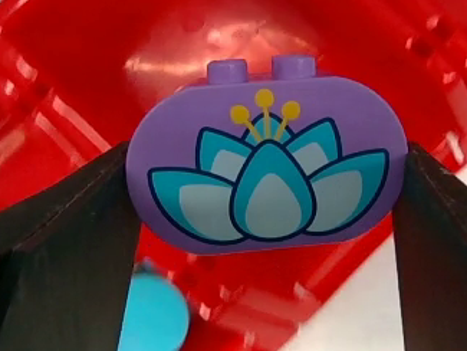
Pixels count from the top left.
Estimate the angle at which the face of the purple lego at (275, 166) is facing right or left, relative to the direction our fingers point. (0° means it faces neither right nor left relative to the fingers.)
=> Right by 8°.
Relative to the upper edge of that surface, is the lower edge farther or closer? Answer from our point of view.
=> Farther.
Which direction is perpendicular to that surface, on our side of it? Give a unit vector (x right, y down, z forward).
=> x=0.01, y=0.29, z=-0.96
